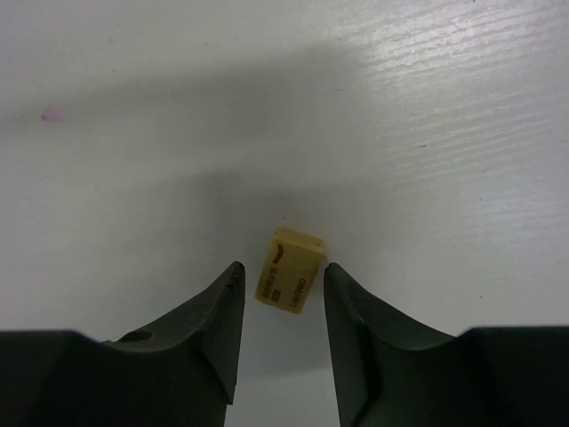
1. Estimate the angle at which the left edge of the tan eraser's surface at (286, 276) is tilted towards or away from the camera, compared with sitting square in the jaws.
5 degrees away from the camera
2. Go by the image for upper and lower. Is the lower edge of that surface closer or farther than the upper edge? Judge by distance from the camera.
farther
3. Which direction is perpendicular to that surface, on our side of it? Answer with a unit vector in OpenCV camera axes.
x=-0.10, y=0.34, z=-0.94
